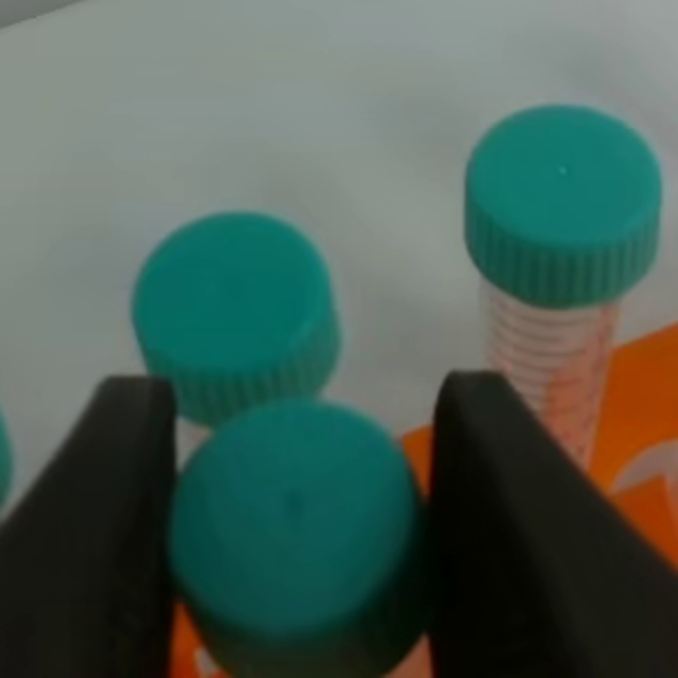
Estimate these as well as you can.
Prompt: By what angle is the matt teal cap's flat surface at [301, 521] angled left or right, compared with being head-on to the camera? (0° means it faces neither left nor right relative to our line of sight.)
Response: 0 degrees

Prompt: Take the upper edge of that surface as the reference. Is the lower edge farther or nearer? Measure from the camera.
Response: nearer

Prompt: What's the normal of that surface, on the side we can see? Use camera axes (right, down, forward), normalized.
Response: x=0.02, y=-0.61, z=-0.79

